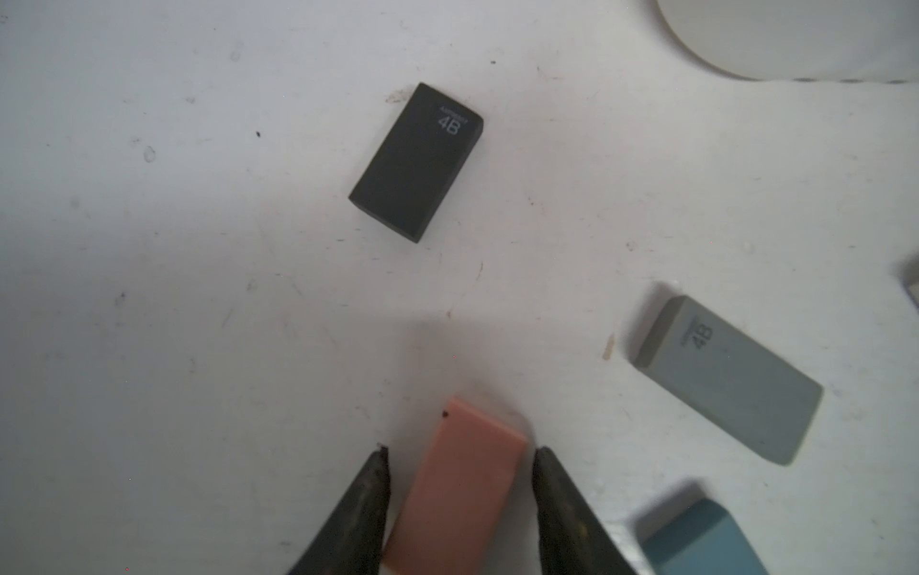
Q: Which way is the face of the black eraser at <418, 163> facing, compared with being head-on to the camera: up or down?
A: Up.
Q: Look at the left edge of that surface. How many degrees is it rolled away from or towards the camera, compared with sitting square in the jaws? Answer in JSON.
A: {"direction": "towards", "degrees": 1}
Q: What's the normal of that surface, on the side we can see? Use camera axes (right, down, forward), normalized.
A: x=0.03, y=-0.10, z=-1.00
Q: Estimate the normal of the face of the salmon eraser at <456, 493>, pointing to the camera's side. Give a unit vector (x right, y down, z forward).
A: x=0.00, y=-0.11, z=-0.99
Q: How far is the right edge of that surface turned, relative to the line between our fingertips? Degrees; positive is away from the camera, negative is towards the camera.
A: 0
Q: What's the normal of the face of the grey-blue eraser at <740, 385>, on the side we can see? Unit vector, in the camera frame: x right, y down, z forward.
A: x=-0.02, y=-0.12, z=-0.99
